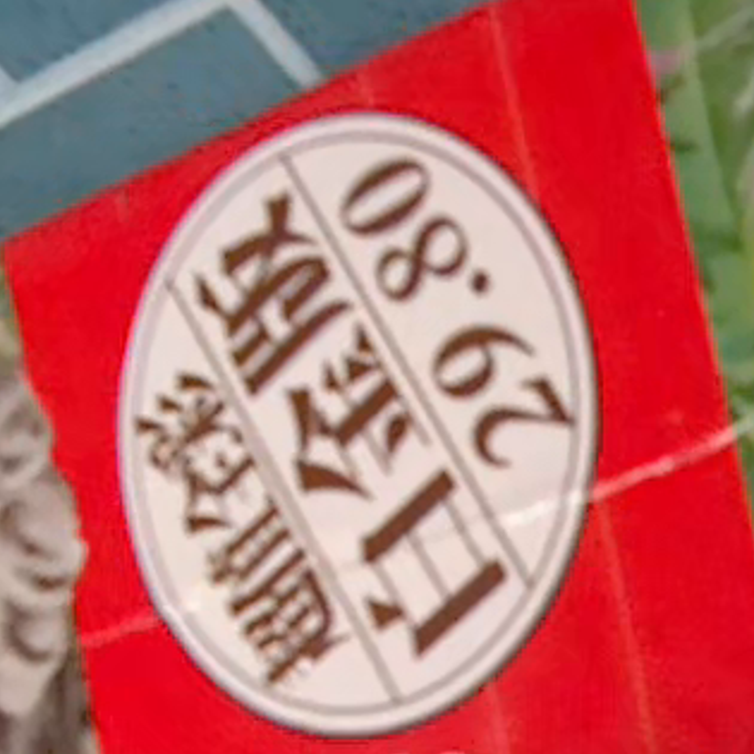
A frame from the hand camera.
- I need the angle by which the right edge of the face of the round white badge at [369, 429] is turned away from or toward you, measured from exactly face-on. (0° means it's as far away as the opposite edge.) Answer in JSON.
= {"direction": "toward", "degrees": 37}
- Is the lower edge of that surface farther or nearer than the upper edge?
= nearer
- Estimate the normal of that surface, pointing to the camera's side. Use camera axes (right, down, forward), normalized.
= [-0.58, -0.21, -0.79]
